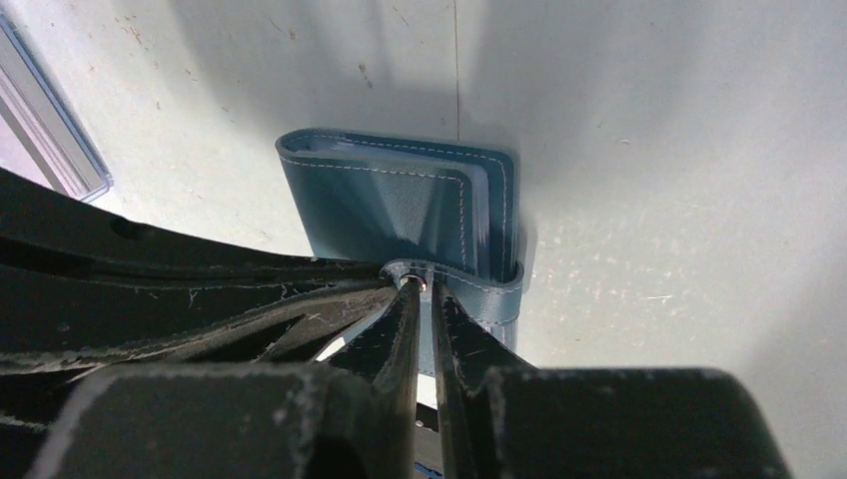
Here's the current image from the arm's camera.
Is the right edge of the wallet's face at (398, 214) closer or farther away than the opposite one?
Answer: Closer
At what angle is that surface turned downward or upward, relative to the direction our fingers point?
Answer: Up by 10°
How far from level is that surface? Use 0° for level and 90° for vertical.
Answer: 2°
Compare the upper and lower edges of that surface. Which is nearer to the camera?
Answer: Upper
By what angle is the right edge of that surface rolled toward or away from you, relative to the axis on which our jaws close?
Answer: Toward by 23°
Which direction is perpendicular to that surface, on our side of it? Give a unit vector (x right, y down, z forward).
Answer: x=-0.40, y=0.60, z=-0.69
